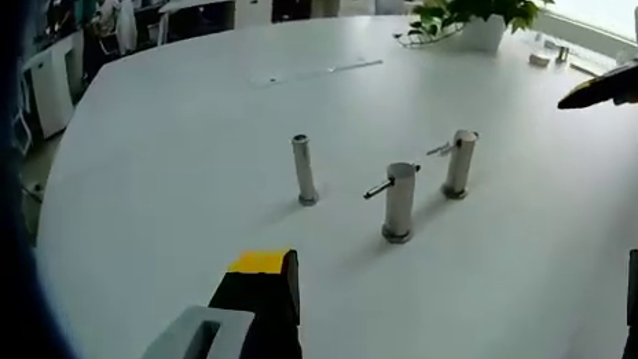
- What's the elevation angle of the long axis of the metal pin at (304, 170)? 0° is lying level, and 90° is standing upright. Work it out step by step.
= Ends: upper (299, 135); lower (310, 205)
Axis, lower to upper (right, down, forward): x=-0.10, y=-0.77, z=-0.63
Up: x=-0.08, y=-0.77, z=-0.63
Result: 89°
